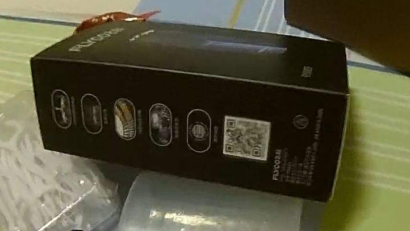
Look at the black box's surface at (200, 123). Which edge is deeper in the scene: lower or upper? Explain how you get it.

Normal (right, down, forward): x=-0.27, y=0.34, z=-0.90
Result: Lower

